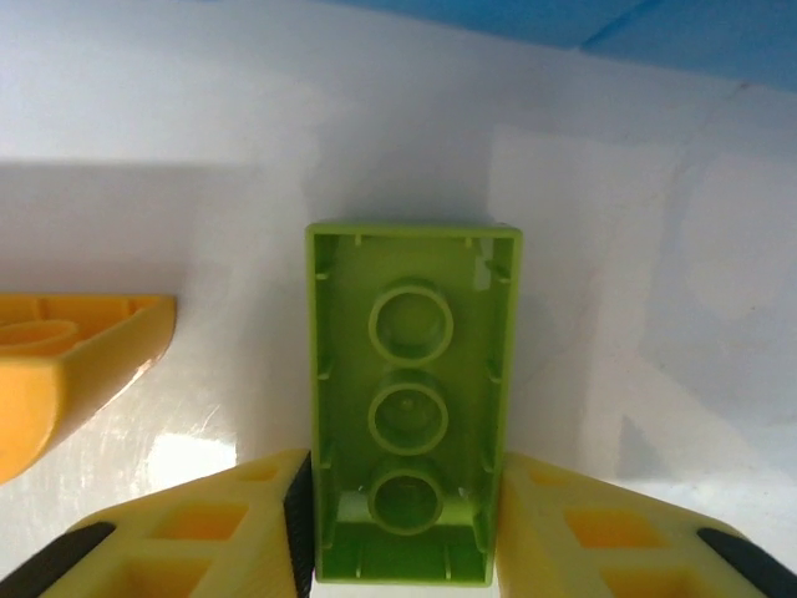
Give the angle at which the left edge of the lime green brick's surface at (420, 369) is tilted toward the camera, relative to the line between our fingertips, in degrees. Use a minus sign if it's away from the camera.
-1
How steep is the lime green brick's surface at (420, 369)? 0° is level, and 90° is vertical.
2°
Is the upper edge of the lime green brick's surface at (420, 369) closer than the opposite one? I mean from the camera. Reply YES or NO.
YES
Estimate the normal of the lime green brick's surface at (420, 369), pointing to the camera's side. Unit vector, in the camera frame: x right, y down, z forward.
x=-0.02, y=0.24, z=-0.97
